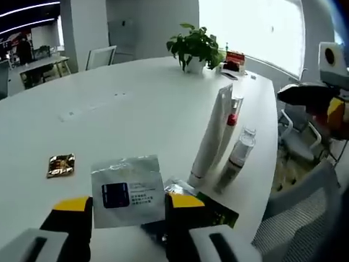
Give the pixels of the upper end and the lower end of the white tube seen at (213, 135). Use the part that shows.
(227, 82) and (191, 186)
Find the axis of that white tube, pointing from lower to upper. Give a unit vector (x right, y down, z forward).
[0.15, -0.81, -0.56]
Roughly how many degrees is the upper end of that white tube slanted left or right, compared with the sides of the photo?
19 degrees right
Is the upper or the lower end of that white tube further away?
the lower end
